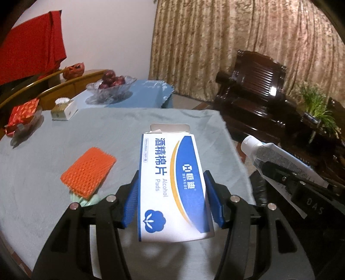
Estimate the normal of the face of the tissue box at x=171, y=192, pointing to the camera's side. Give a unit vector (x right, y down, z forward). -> (0.07, -0.65, -0.76)
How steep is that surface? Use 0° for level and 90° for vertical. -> 11°
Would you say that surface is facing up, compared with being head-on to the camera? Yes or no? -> Yes
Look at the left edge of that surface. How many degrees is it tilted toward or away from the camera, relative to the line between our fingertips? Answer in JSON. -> {"direction": "toward", "degrees": 4}
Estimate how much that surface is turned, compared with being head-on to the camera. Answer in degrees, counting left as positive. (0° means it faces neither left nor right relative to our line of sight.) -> -4
